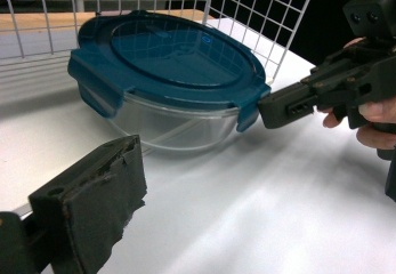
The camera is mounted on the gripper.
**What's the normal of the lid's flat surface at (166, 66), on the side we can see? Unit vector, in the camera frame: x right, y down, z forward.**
x=0.19, y=-0.71, z=-0.67

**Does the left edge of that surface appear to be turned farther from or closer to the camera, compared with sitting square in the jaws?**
closer

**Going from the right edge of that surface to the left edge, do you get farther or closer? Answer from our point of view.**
closer

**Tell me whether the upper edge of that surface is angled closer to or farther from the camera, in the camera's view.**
farther

